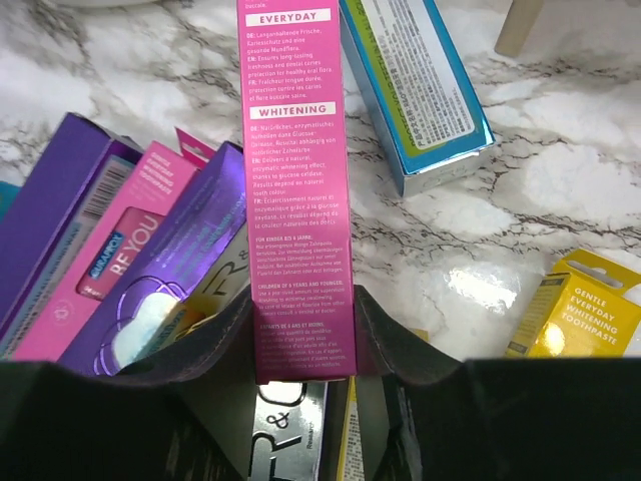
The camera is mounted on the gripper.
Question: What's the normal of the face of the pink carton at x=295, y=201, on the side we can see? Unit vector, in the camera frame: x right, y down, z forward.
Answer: [-0.04, -0.02, -1.00]

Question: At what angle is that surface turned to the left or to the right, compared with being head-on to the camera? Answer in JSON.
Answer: {"direction": "left", "degrees": 6}

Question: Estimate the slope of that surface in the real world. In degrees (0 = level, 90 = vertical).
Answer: 11°.

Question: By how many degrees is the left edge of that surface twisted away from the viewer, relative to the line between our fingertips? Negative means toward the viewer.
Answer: 2

